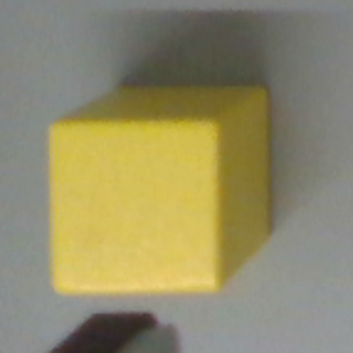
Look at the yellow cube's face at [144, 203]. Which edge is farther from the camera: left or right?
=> left
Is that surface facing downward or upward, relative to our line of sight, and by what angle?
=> 12 degrees down
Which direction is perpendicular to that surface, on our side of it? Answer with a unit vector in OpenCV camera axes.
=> x=-0.29, y=0.18, z=-0.94
